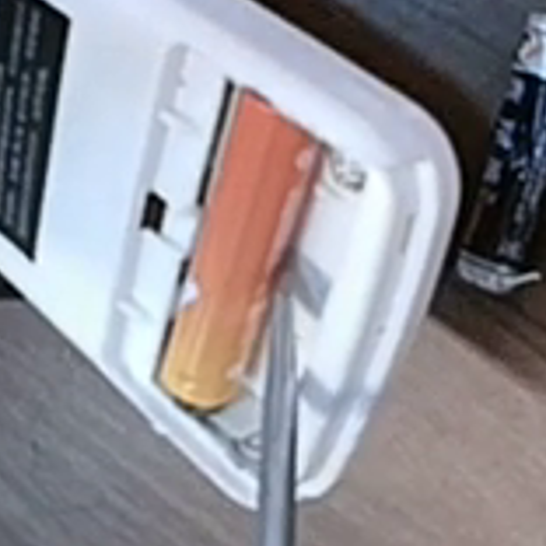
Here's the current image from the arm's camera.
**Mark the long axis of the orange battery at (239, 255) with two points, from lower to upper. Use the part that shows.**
(193, 409) and (285, 101)

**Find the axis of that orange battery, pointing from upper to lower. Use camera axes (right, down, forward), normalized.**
x=-0.26, y=0.80, z=0.54

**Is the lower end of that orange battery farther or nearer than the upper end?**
farther

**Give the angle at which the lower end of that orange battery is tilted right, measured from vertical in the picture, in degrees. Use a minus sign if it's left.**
-17

